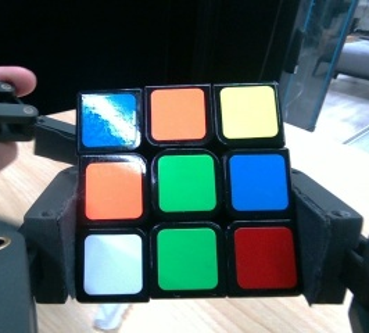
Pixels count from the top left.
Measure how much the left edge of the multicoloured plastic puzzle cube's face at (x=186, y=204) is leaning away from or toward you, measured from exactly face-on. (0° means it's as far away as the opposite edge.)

5° toward me

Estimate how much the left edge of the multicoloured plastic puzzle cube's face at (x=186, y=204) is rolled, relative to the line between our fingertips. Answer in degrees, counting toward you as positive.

-2

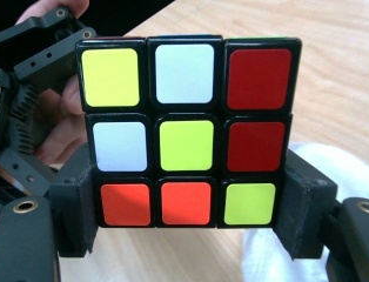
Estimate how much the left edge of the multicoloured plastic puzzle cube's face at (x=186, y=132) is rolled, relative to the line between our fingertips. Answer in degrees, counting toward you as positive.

-3

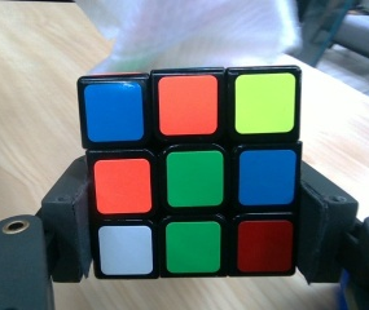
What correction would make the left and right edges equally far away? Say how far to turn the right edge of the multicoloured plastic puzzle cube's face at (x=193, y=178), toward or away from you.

turn it 4° toward me

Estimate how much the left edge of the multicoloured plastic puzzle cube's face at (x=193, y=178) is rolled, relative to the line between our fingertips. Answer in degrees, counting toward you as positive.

-2

